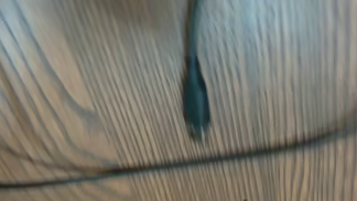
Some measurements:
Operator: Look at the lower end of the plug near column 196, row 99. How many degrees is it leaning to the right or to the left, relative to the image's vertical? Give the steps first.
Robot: Ends: lower column 199, row 141; upper column 192, row 58
Result: 4° right
